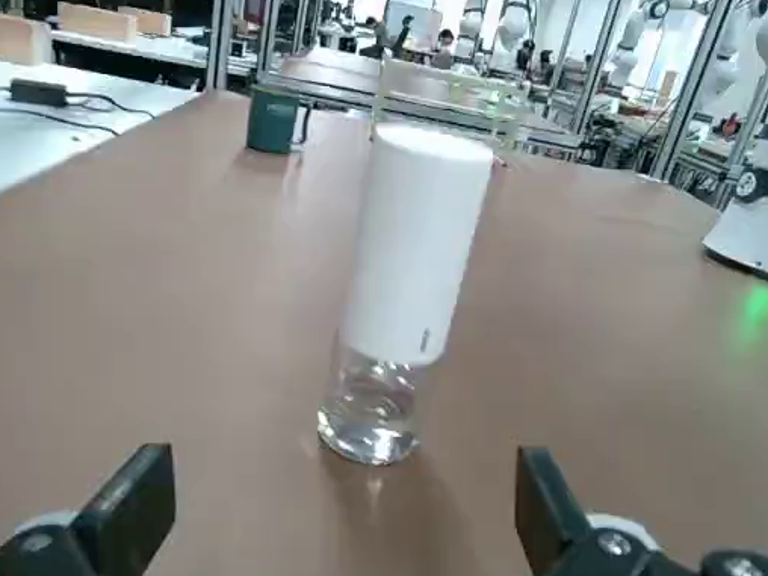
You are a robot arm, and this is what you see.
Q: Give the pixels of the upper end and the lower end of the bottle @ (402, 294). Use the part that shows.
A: (439, 129) and (364, 463)
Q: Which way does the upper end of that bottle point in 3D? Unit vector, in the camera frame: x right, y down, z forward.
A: [0.19, -0.88, -0.43]
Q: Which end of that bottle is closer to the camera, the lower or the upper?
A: The upper end
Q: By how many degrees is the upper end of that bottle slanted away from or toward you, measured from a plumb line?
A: Toward me by 2 deg
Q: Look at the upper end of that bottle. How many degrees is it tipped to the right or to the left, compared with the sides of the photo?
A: To the right by 13 deg
